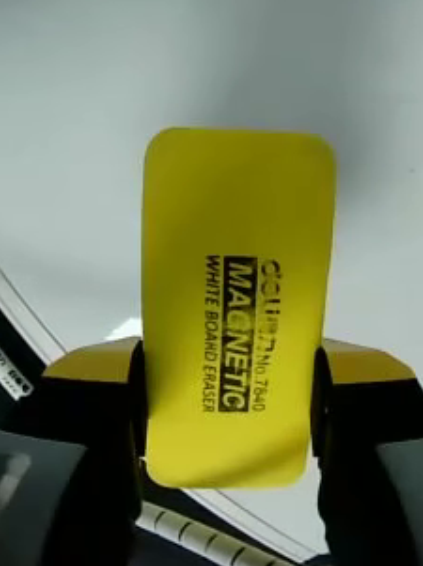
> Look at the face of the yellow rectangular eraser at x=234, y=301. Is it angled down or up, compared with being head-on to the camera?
down
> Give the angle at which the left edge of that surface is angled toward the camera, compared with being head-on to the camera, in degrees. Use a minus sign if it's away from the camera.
5
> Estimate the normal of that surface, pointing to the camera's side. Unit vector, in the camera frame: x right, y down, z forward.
(0.03, 0.16, -0.99)
